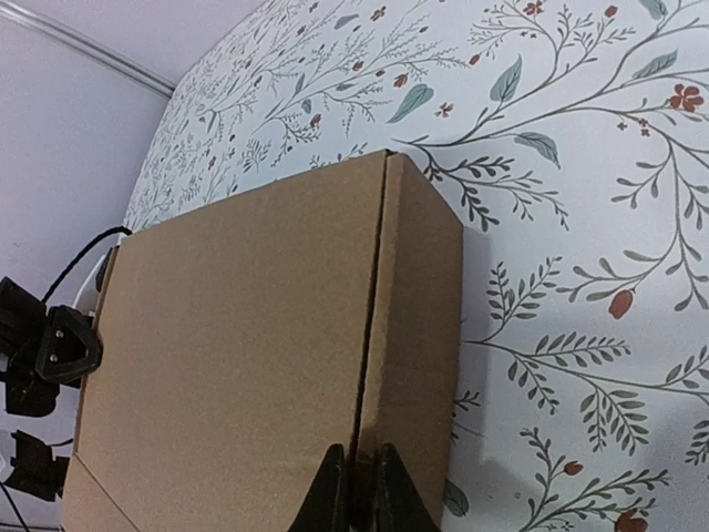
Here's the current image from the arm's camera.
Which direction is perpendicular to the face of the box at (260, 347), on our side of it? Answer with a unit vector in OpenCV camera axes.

(-0.56, -0.34, -0.76)

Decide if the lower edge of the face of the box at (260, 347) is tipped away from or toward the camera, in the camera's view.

toward the camera

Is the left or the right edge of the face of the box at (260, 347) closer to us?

the right edge

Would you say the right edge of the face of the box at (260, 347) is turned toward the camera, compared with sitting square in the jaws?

yes

